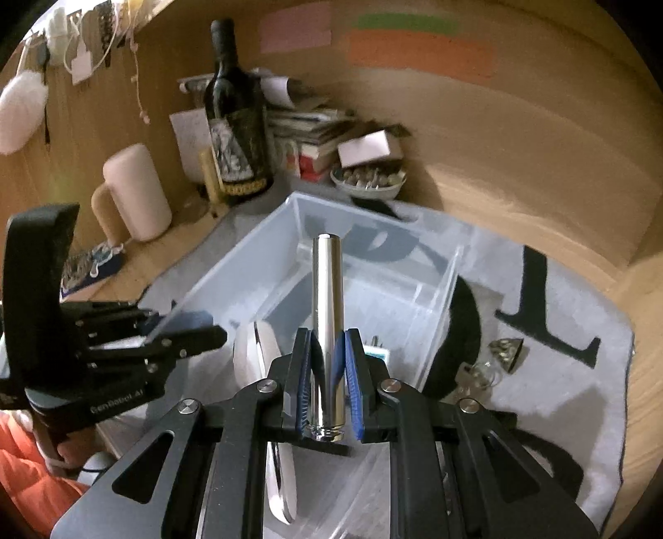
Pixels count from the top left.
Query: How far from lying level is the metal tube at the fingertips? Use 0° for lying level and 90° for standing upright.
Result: 19°
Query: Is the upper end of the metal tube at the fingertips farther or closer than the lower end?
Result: Farther
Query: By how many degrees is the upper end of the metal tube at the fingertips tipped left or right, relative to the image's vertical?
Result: 1° left
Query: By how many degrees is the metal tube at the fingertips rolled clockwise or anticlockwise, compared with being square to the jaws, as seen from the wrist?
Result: 1° anticlockwise
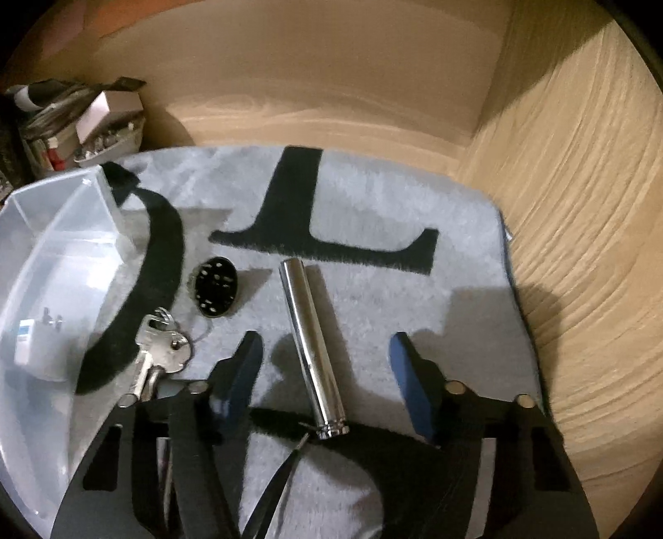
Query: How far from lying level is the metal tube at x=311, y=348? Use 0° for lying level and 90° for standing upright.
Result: 1°
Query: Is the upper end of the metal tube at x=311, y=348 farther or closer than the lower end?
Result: Farther
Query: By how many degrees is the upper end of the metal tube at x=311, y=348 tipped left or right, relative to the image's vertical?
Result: 15° left
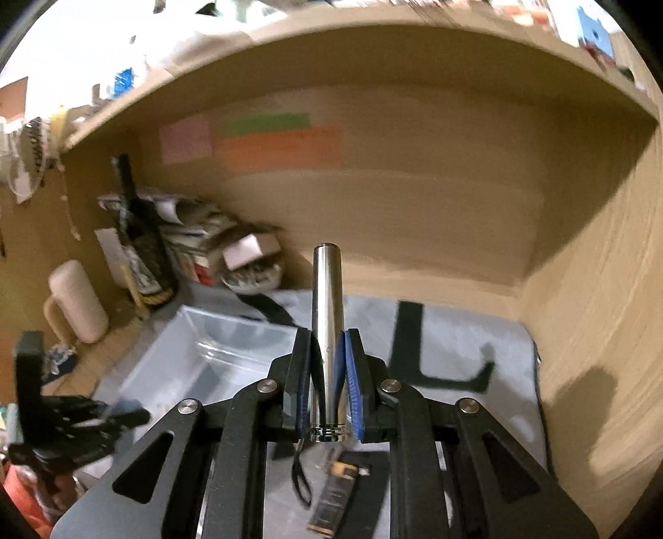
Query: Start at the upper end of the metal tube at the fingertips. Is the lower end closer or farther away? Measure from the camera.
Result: Closer
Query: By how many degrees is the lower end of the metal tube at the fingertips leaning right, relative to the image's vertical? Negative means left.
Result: -2
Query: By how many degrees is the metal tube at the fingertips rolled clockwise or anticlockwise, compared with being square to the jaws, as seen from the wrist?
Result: 2° clockwise
